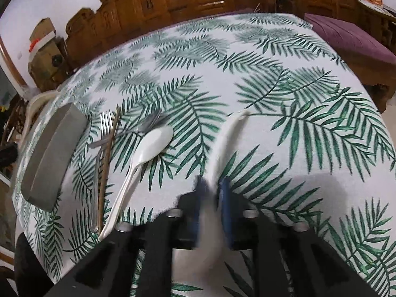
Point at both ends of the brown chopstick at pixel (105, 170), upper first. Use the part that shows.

(120, 106) and (100, 234)

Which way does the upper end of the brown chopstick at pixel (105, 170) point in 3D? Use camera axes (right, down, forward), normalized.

x=-0.13, y=-0.82, z=0.56

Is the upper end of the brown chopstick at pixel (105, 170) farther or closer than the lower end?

farther

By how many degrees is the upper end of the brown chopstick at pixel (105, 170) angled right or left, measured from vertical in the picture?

right by 9°

